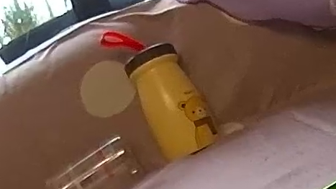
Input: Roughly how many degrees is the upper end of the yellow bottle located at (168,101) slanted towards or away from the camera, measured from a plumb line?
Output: Away from the camera by 32 degrees
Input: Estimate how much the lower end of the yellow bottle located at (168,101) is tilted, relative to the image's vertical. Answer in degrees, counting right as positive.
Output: 27
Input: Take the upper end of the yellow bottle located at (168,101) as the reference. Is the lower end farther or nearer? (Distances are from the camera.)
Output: Nearer
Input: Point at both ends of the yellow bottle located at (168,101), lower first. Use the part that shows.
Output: (195,152) and (142,49)
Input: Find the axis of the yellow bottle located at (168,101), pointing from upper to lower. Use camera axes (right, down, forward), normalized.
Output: (0.43, 0.84, -0.34)
